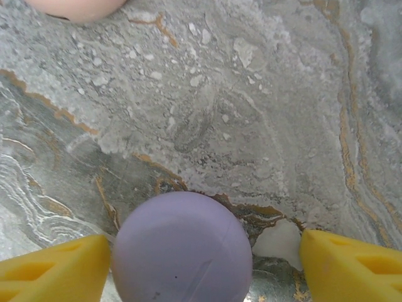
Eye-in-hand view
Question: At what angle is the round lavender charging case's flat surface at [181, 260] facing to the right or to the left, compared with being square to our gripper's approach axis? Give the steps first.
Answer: Normal (right, down, forward): x=-0.08, y=0.02, z=-1.00
Fingers: x=0.00, y=-0.43, z=0.91
Result: left by 5 deg

